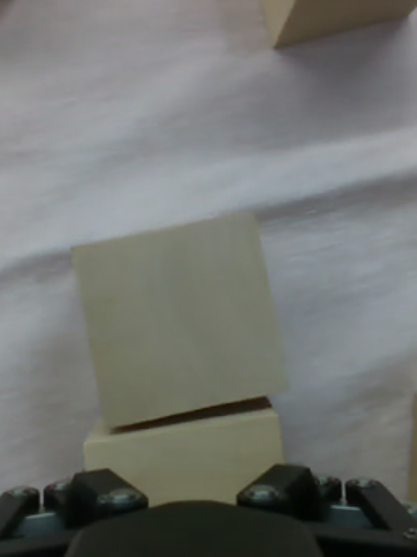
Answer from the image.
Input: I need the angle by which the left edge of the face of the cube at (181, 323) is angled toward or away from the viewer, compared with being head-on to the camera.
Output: toward the viewer by 1 deg
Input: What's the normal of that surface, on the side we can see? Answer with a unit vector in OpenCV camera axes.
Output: (0.06, -0.04, -1.00)
